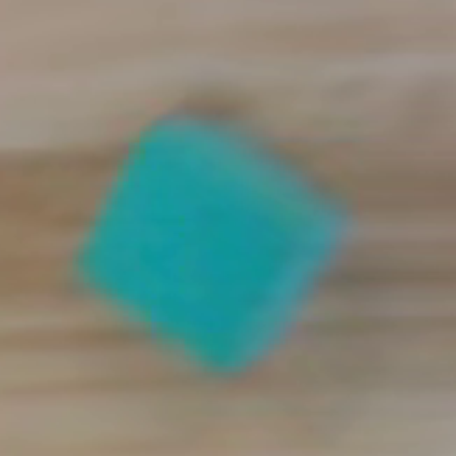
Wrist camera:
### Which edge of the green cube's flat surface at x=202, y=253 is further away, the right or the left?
The left edge

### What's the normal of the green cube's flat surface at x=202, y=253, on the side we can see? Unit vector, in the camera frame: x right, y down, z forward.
[-0.34, 0.07, -0.94]

